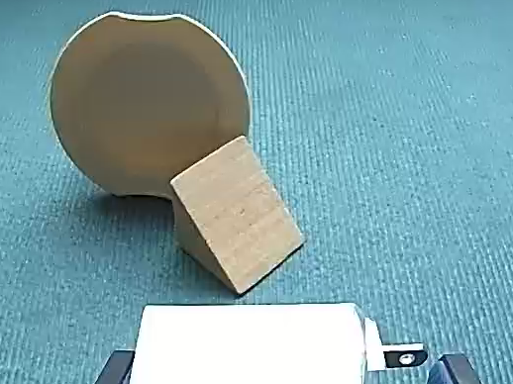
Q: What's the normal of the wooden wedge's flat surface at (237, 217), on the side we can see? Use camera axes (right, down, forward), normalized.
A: (0.50, -0.16, -0.85)
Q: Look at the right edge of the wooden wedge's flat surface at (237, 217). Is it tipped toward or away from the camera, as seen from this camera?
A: Away from the camera.
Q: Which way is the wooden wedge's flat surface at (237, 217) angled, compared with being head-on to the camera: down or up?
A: Up.
